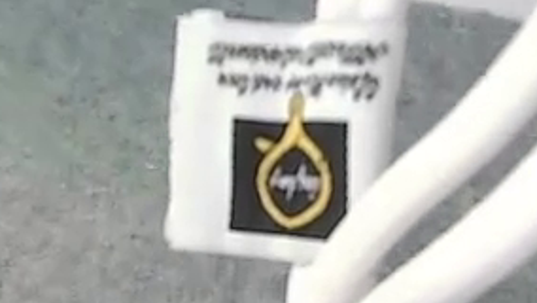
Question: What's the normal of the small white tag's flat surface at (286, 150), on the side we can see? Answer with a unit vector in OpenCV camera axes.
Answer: [-0.36, 0.03, -0.93]

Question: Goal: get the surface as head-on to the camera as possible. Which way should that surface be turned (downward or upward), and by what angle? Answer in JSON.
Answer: {"turn": "up", "degrees": 2}

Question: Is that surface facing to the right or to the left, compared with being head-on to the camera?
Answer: Left.

